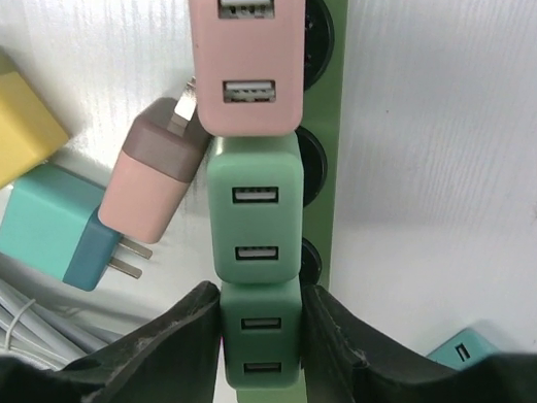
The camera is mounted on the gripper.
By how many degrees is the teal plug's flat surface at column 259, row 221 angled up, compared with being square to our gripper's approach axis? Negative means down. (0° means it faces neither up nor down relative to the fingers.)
21
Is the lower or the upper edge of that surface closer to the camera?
upper
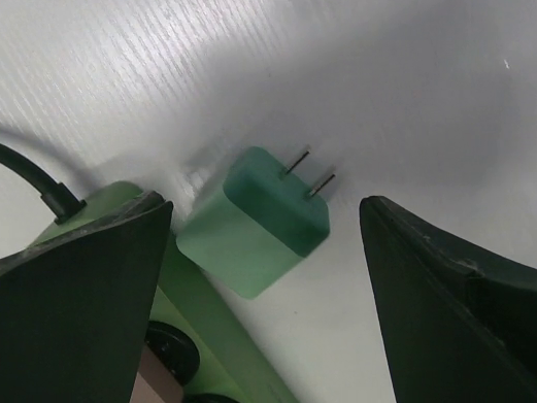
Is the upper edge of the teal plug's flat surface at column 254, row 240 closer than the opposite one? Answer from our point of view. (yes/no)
yes
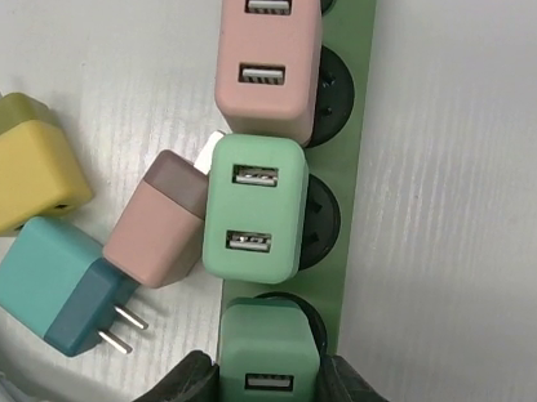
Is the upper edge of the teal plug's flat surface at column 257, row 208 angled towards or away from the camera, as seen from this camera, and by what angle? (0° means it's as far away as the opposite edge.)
away by 5°
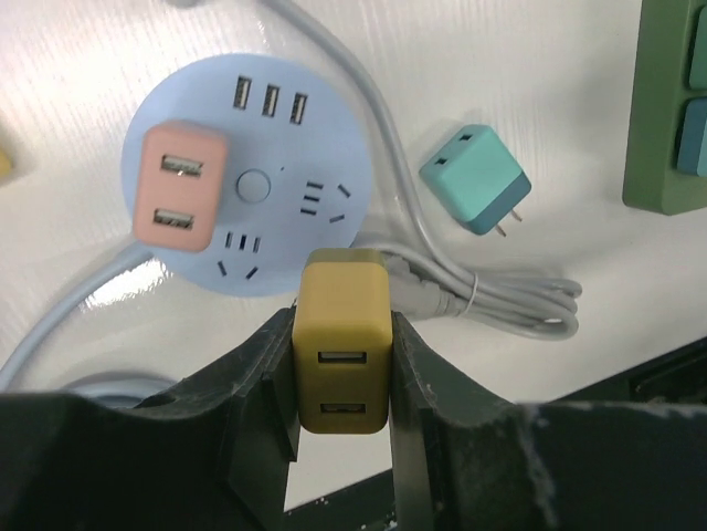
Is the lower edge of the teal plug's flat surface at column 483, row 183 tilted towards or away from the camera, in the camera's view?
away
